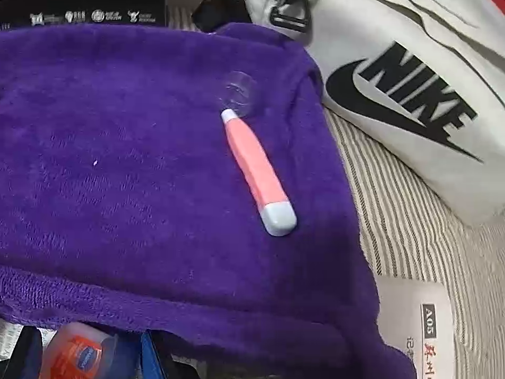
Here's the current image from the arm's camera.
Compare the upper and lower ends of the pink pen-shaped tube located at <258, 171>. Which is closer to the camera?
The lower end.
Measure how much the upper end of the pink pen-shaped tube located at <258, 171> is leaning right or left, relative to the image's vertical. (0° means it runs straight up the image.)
27 degrees left.
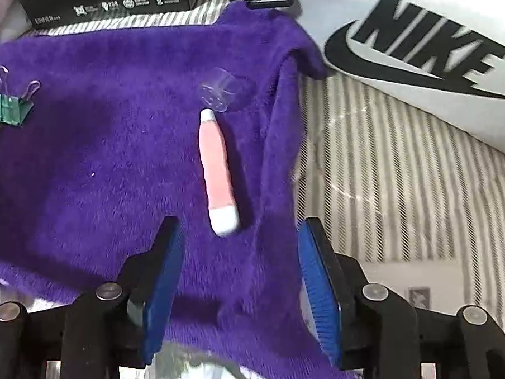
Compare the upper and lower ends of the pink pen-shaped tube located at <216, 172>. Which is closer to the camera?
The lower end.
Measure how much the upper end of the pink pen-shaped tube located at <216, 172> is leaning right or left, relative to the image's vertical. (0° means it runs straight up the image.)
10 degrees left.
